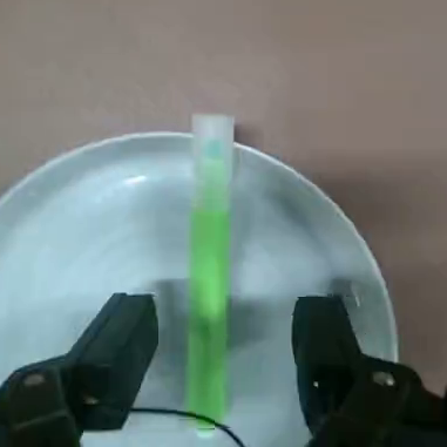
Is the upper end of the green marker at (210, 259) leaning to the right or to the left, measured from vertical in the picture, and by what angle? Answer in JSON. {"direction": "right", "degrees": 1}
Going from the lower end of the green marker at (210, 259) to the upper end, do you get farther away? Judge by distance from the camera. no
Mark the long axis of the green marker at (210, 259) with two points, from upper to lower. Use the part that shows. (214, 115) and (206, 421)
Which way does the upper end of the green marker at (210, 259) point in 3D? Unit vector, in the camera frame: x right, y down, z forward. (0.02, -0.99, -0.16)
